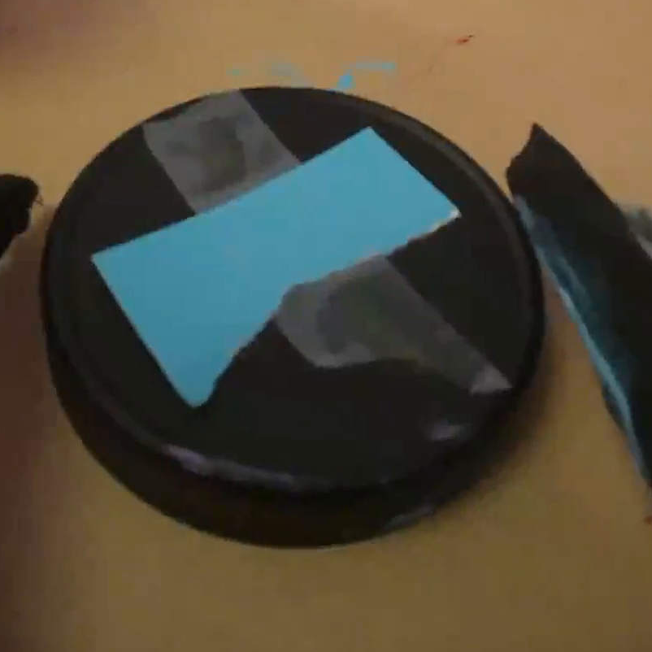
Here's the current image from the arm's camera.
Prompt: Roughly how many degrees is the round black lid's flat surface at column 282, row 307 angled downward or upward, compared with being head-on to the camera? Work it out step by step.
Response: Normal (right, down, forward): (0.10, -0.53, -0.84)
Result: Up by 33 deg.

